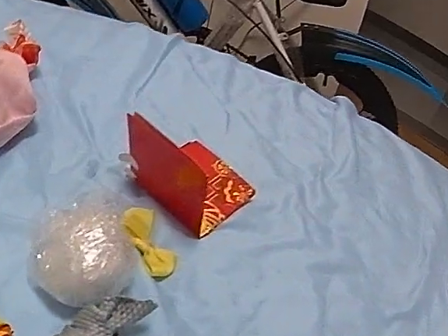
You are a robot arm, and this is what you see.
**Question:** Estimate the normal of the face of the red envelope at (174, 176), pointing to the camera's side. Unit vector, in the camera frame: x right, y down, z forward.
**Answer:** [-0.64, 0.51, -0.57]

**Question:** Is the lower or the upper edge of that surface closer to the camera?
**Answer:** upper

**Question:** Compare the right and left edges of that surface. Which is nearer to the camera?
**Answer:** right

